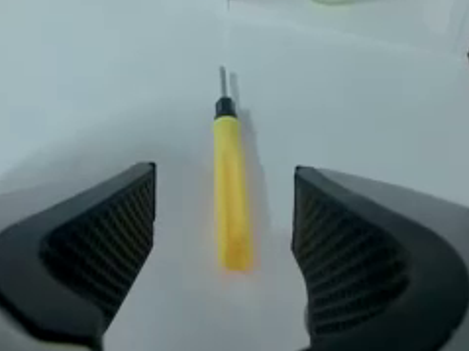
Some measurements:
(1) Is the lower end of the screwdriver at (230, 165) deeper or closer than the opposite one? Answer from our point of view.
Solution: Closer.
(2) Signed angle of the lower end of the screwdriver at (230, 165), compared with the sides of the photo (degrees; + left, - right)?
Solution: -3
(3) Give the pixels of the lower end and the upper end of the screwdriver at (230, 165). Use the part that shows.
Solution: (236, 271) and (224, 67)
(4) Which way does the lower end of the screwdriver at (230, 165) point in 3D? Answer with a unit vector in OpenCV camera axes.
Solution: x=0.06, y=0.83, z=-0.56
